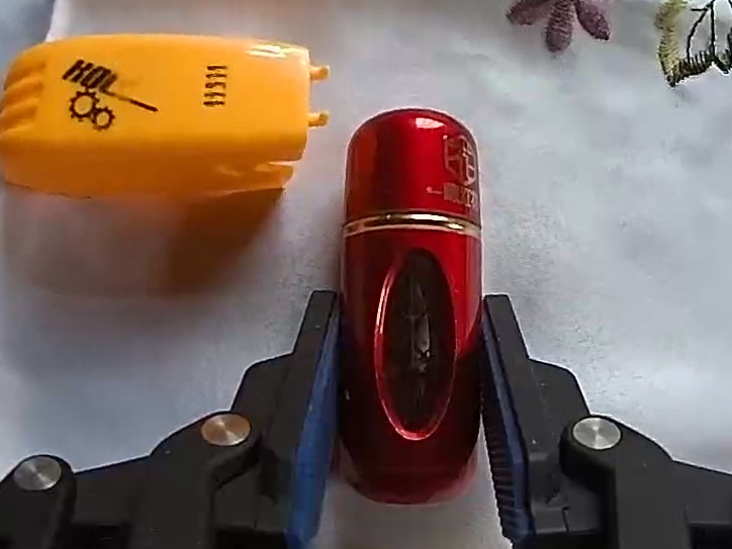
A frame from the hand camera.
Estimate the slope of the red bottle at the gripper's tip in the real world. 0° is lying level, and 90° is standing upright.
5°.

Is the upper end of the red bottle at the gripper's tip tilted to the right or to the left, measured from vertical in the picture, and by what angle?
0°.

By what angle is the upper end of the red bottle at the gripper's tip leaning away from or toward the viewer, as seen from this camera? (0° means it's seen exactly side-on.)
2° away.

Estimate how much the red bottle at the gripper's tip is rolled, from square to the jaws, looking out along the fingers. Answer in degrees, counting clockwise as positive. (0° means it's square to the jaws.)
0

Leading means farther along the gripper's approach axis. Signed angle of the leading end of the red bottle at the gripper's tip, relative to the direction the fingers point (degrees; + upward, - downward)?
59

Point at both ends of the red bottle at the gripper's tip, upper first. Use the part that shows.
(409, 109) and (411, 503)

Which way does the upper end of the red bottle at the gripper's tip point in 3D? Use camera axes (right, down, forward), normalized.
x=0.01, y=-1.00, z=0.08

